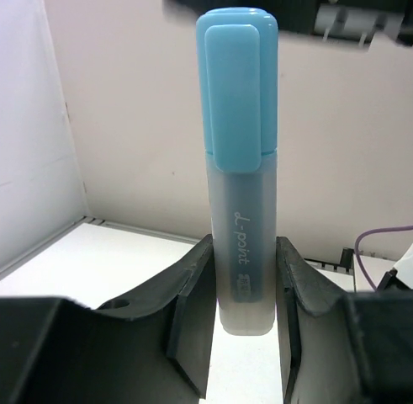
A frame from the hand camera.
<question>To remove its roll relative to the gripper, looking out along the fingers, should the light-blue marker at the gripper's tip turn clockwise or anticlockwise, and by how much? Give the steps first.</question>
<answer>Ends: upper 233,8; lower 246,335
Axis, lower to upper (right, down, forward): [-0.08, -0.90, -0.43]
Fingers: [0.10, -0.77, 0.64]
Result: 0°</answer>
